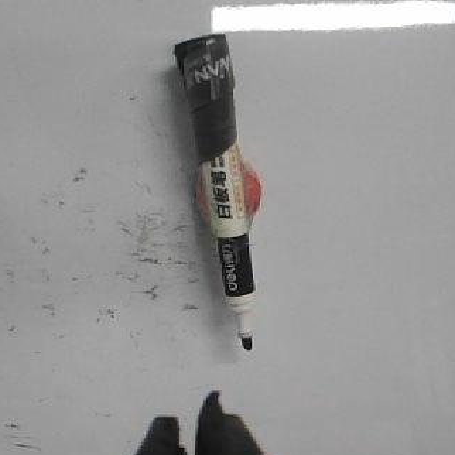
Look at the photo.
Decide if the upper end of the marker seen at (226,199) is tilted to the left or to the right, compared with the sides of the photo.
Left
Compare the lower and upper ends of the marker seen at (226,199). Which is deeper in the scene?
The lower end
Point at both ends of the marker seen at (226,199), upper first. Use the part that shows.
(202,36) and (249,349)
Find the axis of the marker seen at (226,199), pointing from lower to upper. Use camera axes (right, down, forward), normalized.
[-0.15, -0.94, -0.30]
